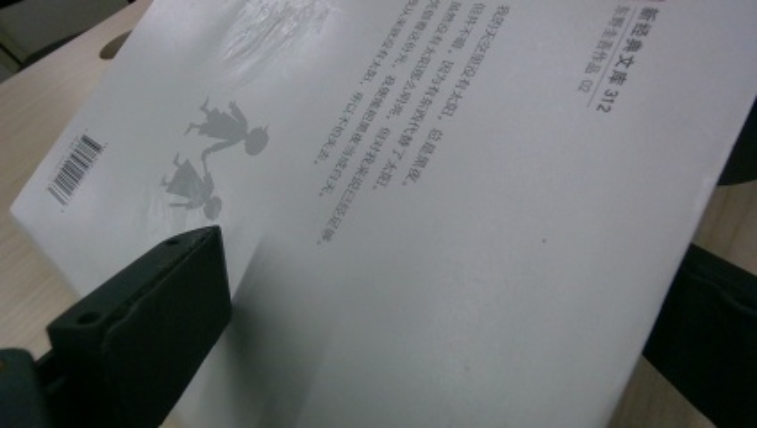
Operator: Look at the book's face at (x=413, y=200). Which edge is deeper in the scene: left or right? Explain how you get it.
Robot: Normal (right, down, forward): [-0.36, -0.28, -0.89]
Result: left
